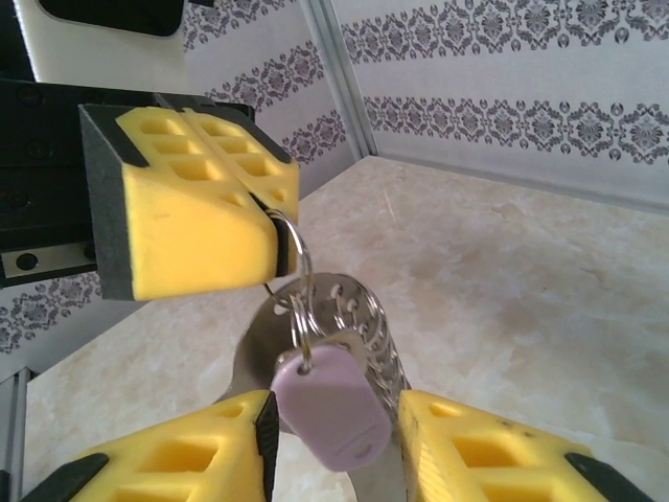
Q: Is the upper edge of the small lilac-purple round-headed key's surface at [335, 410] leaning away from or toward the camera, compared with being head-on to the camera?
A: Toward.
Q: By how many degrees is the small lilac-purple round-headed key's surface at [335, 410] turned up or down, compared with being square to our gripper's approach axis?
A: Up by 12°.
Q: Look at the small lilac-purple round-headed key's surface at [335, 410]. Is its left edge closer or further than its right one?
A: Closer.
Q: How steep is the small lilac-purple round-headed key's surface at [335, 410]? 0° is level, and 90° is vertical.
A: 76°.
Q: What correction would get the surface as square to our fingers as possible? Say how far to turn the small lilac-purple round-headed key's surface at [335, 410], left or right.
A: Turn it left by 15°.
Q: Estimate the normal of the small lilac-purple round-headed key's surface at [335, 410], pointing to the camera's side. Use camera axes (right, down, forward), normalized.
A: (0.26, 0.22, -0.94)
